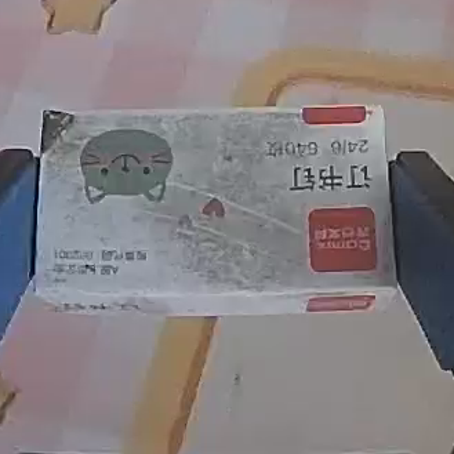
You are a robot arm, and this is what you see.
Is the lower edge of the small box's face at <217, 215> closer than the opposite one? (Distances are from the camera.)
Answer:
Yes
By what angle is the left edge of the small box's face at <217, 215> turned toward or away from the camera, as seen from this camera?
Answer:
1 deg away
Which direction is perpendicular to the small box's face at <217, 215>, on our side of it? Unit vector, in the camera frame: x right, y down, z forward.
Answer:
x=0.00, y=-0.36, z=-0.93
